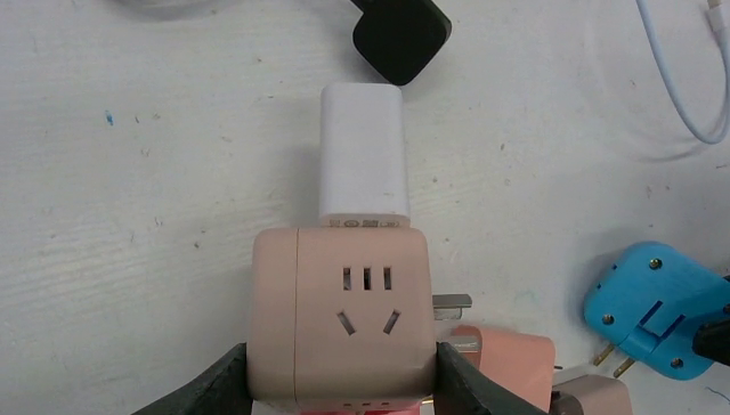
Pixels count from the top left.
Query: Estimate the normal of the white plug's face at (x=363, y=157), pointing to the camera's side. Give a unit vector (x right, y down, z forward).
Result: x=0.08, y=-0.52, z=-0.85
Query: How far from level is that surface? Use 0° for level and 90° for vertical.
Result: 23 degrees
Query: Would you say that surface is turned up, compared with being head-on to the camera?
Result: yes
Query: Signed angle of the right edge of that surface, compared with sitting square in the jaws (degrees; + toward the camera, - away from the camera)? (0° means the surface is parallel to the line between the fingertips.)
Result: -4
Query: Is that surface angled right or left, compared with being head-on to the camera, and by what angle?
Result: 6 degrees right
